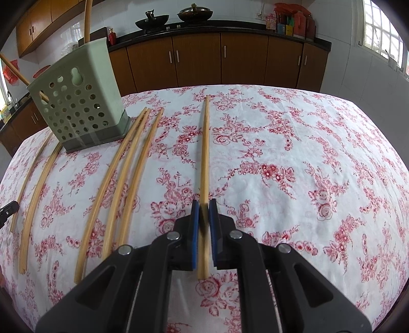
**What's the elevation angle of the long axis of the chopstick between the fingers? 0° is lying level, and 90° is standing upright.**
0°

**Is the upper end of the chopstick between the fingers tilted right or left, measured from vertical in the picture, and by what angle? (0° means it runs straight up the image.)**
Right by 1°

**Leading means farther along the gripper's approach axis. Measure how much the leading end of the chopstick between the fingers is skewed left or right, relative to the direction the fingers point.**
Right by 1°

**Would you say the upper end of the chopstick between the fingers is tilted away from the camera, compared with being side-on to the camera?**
Yes

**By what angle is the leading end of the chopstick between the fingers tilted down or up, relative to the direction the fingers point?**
Up by 35°

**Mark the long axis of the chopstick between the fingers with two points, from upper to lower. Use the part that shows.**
(206, 95) and (202, 278)

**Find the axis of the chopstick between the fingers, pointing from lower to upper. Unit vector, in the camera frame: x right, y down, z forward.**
(0.02, -0.76, 0.65)

